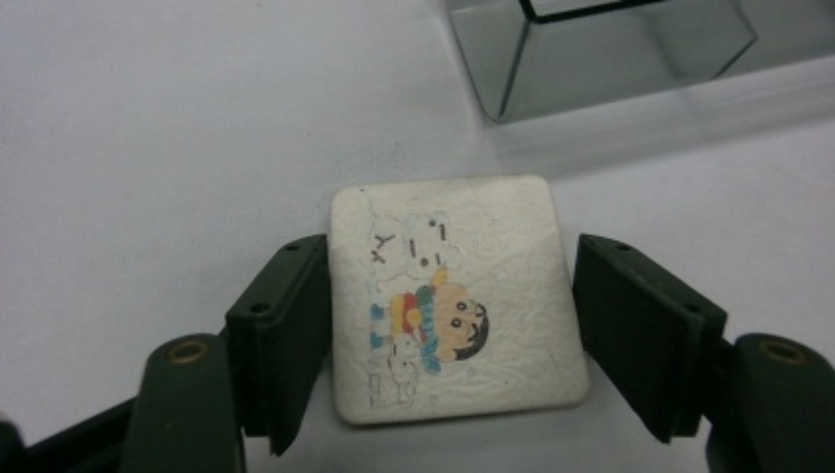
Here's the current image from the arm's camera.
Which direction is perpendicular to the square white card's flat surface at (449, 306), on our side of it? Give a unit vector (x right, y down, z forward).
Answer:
[0.02, -0.30, -0.96]
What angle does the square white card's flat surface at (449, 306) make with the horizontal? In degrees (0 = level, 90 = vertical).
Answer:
2°
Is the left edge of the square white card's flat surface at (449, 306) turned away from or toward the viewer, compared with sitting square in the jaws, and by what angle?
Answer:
1° toward the viewer
